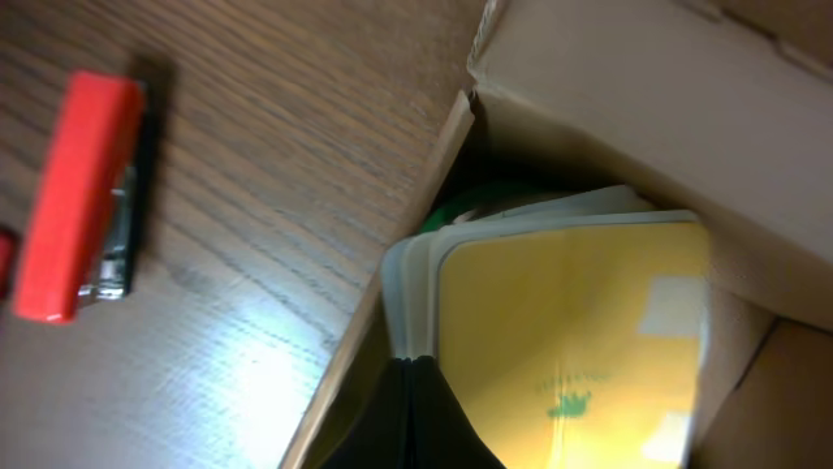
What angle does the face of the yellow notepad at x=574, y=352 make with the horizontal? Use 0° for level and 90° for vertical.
7 degrees
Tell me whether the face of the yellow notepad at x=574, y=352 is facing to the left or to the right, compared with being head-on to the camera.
right
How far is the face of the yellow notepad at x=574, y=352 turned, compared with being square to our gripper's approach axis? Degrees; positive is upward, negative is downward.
21
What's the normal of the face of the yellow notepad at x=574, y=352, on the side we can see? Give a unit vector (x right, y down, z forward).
[0.14, 0.07, -0.99]
